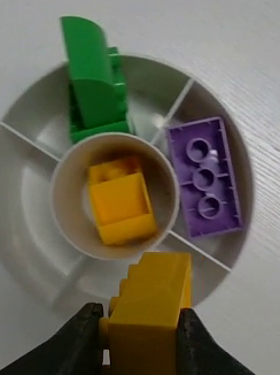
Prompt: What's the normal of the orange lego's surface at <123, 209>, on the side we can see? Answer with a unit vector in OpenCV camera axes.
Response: [0.06, -0.04, -1.00]

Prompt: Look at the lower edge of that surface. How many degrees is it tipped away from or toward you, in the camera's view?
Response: 0 degrees

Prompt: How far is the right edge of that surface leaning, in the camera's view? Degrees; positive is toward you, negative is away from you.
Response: -1

